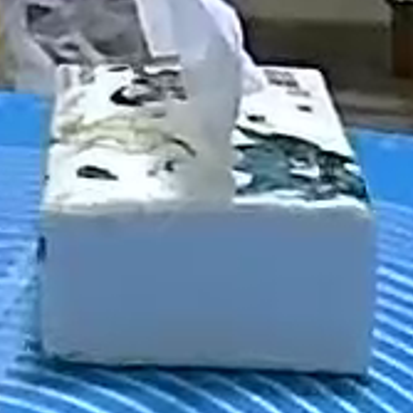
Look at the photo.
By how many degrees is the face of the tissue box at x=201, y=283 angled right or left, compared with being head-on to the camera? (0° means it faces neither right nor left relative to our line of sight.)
right by 2 degrees
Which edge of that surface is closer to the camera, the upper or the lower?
the upper edge
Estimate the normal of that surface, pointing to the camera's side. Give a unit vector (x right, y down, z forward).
[0.03, 0.28, -0.96]
